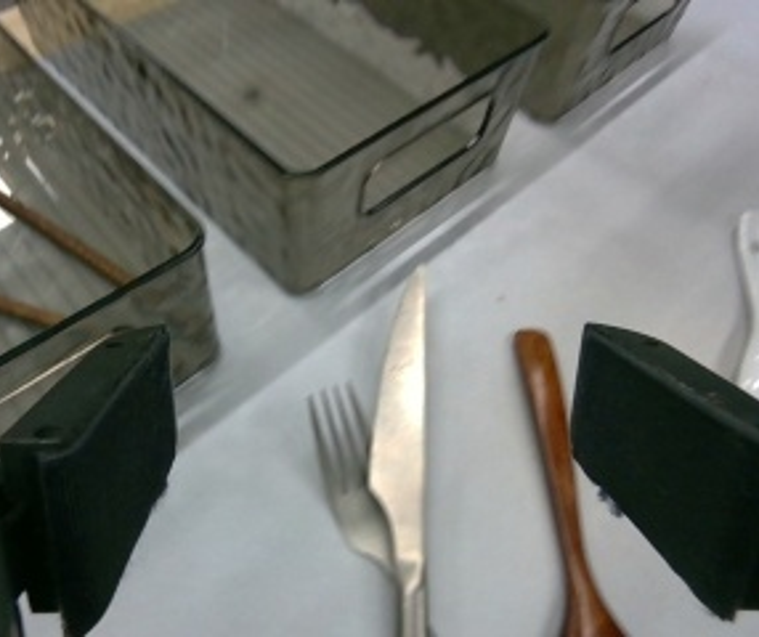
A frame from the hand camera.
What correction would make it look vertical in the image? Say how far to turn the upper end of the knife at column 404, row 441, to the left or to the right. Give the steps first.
Ends: upper column 406, row 269; lower column 403, row 635
Result: 0 degrees.

